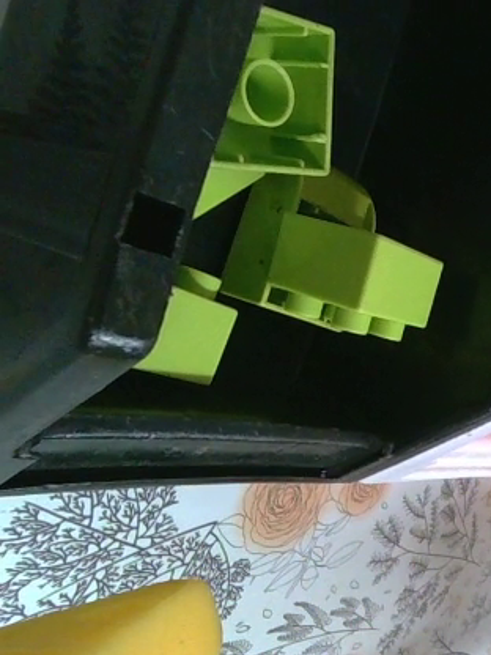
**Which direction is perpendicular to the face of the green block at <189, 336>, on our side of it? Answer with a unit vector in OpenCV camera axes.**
[0.59, 0.09, -0.80]

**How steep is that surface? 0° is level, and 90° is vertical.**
8 degrees

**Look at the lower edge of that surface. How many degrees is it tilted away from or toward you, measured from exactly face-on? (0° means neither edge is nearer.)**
away from me by 7 degrees

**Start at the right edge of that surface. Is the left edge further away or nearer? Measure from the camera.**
nearer

